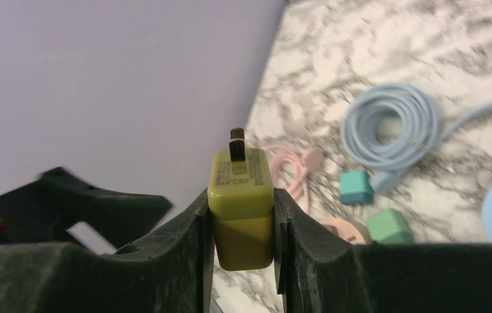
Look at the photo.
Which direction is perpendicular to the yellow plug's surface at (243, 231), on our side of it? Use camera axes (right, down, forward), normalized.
[-0.03, 0.42, -0.91]
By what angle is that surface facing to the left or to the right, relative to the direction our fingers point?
0 deg
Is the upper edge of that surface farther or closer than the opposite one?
closer
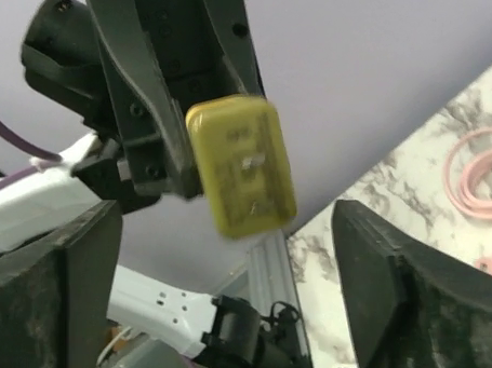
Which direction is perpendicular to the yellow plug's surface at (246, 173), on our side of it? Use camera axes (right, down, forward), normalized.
[0.18, 0.14, -0.97]
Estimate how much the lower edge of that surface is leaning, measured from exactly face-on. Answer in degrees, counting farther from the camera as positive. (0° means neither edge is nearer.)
7
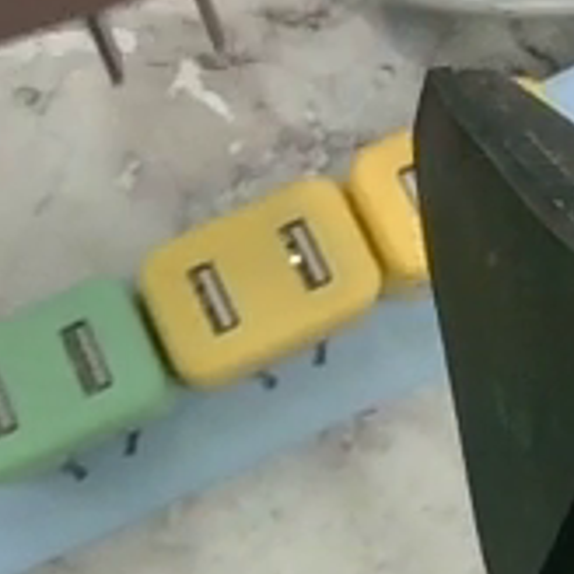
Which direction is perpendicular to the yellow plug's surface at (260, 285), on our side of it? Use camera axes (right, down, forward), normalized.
[0.01, -0.10, -0.99]
